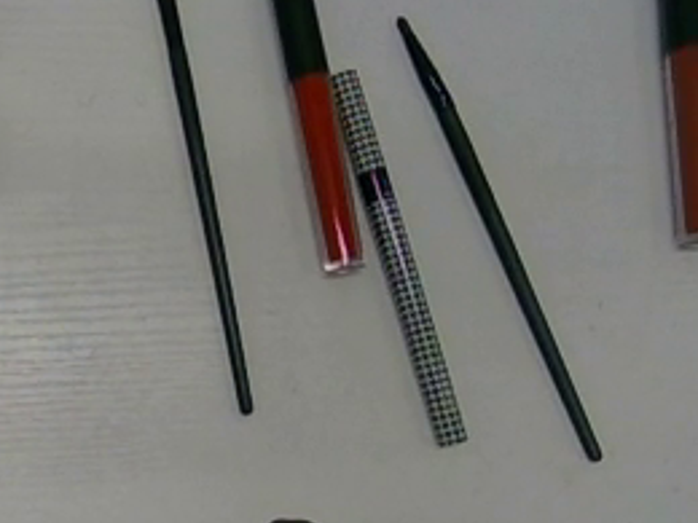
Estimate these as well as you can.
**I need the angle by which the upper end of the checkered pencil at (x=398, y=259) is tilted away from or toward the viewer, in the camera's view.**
5° away

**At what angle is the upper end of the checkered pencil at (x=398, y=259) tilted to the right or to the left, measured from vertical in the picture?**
17° left

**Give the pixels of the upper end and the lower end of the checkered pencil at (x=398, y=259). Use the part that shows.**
(x=341, y=73) and (x=452, y=445)

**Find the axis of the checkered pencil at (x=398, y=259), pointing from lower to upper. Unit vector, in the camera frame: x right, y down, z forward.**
[-0.29, -0.95, 0.10]

